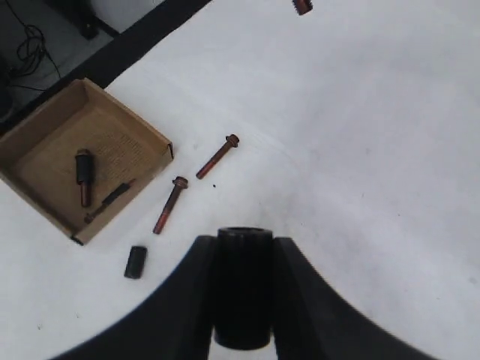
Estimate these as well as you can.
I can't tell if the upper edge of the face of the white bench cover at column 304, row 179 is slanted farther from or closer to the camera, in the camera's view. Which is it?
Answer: Farther.
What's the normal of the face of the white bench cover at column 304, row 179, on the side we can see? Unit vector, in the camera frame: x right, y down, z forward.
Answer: [0.03, -0.39, -0.92]
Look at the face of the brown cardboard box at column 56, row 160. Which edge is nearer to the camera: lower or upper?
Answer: Lower.
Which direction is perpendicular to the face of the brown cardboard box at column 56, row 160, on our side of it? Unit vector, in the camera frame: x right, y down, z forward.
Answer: [0.04, -0.39, -0.92]
